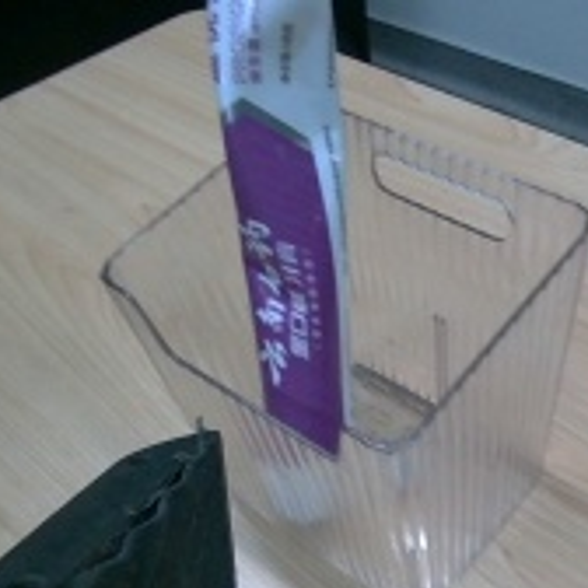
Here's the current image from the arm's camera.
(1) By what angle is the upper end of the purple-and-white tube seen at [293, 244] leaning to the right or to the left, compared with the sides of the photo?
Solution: 6° to the left
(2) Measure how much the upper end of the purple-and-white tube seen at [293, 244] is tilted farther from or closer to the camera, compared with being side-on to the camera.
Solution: 6° closer to the camera
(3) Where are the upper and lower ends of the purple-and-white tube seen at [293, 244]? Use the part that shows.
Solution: [270, 0] and [315, 458]
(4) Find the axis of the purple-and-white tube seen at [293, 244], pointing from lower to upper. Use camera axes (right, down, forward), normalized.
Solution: x=-0.08, y=-0.98, z=-0.16
